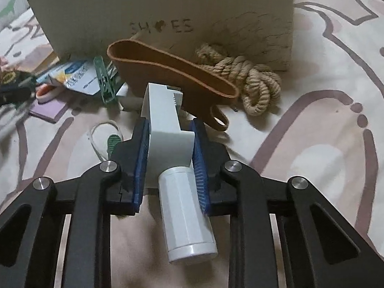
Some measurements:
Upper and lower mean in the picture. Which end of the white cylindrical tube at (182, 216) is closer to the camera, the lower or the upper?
lower
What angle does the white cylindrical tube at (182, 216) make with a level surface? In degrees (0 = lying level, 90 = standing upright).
16°
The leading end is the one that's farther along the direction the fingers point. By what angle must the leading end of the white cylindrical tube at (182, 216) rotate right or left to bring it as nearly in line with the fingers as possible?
turn it 8° right
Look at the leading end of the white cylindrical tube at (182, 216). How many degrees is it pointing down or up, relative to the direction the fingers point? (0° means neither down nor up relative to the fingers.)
4° up
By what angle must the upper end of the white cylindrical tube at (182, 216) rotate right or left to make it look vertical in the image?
turn it 13° right
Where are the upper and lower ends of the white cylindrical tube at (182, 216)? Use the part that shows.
(172, 167) and (193, 263)
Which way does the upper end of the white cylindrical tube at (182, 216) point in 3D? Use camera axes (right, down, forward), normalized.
x=-0.22, y=-0.61, z=0.76
